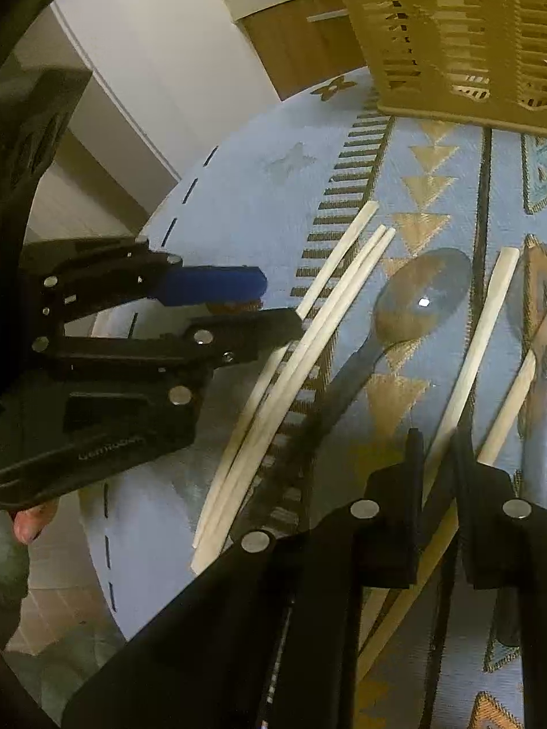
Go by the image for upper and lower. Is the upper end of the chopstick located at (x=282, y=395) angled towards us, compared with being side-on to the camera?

yes

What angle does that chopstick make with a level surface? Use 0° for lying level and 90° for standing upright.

0 deg

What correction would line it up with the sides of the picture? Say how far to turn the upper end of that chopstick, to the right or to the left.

turn it 29 deg left

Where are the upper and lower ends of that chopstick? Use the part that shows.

(x=390, y=226) and (x=199, y=574)

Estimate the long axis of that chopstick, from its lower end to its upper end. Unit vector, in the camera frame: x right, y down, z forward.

[0.51, -0.85, -0.08]

